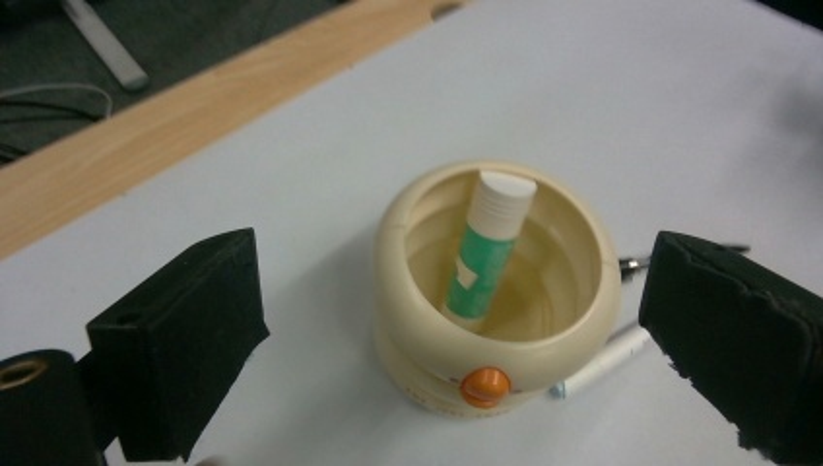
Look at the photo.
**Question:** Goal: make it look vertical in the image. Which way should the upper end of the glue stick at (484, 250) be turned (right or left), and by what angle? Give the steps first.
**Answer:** Ends: upper (510, 174); lower (459, 327)
Result: Turn it left by 18 deg

